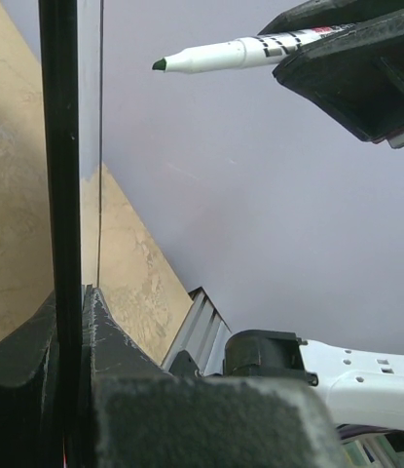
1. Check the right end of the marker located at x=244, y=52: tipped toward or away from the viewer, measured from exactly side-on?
Away
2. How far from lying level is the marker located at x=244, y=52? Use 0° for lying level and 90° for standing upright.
42°
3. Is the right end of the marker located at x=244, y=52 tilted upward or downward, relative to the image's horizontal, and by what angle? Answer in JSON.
{"direction": "up", "degrees": 12}
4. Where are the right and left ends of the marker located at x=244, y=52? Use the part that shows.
x=353, y=29 and x=153, y=70
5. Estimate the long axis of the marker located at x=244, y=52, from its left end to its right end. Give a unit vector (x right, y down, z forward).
(0.80, -0.30, 0.52)
